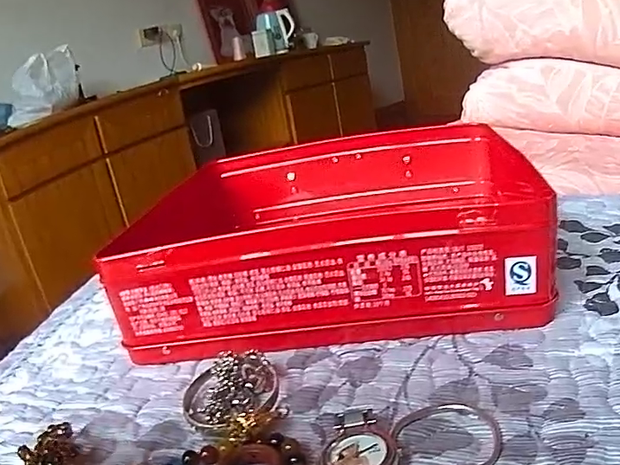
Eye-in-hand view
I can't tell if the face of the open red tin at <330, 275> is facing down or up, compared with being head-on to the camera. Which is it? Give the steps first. Normal (right, down, forward): (-0.14, 0.34, -0.93)
Result: down
